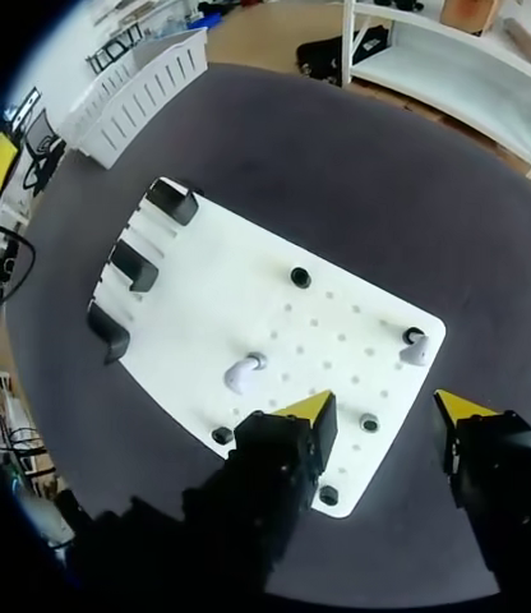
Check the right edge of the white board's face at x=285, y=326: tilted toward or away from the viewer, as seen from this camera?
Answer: toward the viewer
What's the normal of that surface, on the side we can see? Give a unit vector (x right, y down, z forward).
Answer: x=-0.31, y=-0.18, z=-0.93
